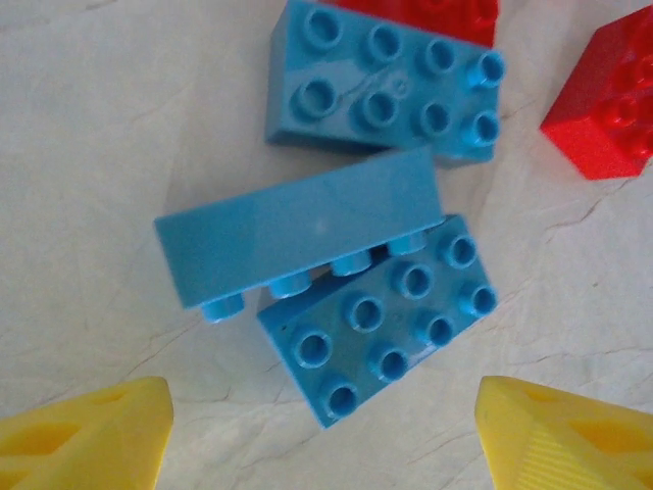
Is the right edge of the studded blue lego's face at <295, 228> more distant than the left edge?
yes

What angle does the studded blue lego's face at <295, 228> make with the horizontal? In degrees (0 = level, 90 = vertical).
0°

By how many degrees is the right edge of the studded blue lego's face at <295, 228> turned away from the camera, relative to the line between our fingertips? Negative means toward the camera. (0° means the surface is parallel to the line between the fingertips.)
19

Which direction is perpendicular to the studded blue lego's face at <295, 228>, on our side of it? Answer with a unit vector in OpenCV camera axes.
x=0.33, y=0.06, z=-0.94

